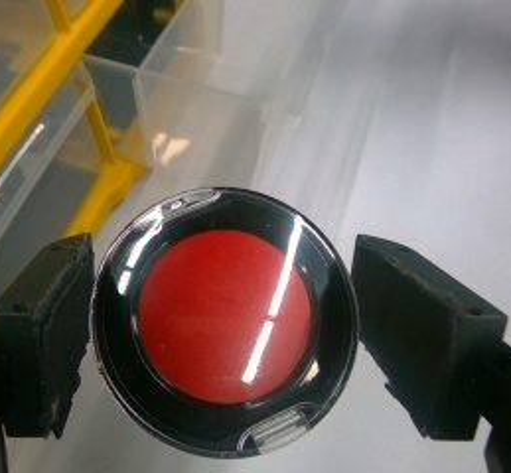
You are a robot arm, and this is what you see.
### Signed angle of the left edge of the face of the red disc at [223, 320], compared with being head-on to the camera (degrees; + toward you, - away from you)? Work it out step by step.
Normal (right, down, forward): x=0.14, y=-0.32, z=-0.94
Result: 4

